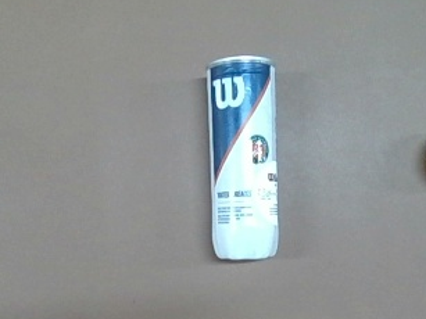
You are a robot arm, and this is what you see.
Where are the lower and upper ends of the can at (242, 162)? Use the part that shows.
(245, 260) and (239, 56)
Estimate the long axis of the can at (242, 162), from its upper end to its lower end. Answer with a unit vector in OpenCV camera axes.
(0.04, 1.00, -0.09)
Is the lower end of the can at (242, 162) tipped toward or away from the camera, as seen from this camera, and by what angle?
Toward by 5 degrees.
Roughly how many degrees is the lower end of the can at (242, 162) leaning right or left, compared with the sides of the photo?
Right by 2 degrees.
